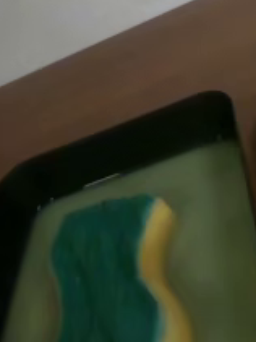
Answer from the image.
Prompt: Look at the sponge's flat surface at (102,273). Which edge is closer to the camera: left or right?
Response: right

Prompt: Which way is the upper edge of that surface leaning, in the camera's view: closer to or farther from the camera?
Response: farther

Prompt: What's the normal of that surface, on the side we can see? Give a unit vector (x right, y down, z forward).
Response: x=-0.44, y=-0.69, z=-0.57

